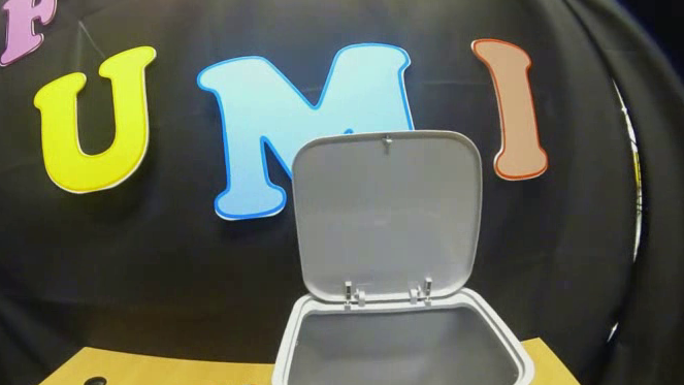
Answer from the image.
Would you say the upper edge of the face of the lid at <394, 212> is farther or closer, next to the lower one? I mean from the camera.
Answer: Closer.
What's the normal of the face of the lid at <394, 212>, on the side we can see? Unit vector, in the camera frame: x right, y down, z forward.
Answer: (0.00, 0.20, -0.98)
